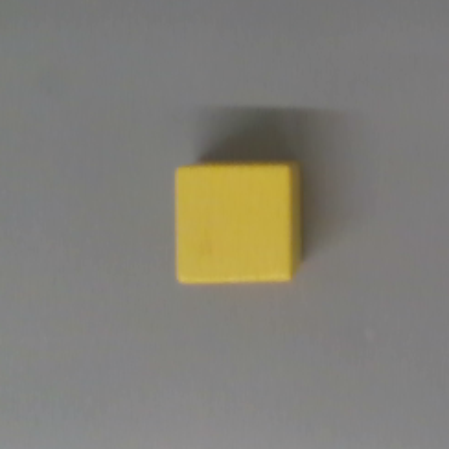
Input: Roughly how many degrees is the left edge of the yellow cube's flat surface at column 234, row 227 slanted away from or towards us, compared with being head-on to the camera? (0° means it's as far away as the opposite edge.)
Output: Away by 7°
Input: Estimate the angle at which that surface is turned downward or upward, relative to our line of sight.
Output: Down by 7°
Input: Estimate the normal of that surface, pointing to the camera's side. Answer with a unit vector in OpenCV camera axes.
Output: x=-0.13, y=0.12, z=-0.98
